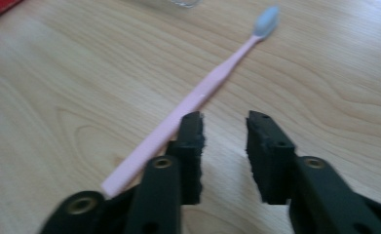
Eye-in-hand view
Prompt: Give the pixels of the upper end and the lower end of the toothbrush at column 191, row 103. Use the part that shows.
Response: column 280, row 12 and column 103, row 194

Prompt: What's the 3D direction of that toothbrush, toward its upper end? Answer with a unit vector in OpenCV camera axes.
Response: [0.67, -0.70, 0.25]

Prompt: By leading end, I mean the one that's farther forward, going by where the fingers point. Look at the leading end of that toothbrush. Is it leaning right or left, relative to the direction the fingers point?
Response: right

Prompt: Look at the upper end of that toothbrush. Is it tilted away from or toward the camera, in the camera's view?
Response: away

